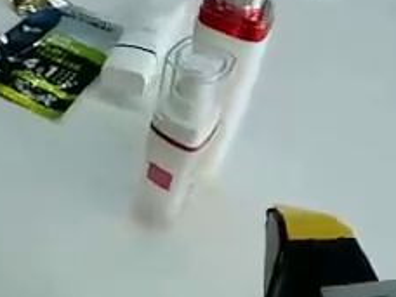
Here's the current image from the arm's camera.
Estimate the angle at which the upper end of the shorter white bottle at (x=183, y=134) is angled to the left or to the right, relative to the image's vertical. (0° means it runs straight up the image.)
Right by 15 deg.
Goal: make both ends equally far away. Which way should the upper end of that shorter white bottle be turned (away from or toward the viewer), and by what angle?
Turn it away from the viewer by 43 deg.
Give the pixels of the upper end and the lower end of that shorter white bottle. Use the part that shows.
(x=204, y=42) and (x=156, y=225)
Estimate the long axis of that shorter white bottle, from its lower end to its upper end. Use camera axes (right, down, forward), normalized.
x=0.21, y=-0.72, z=-0.66
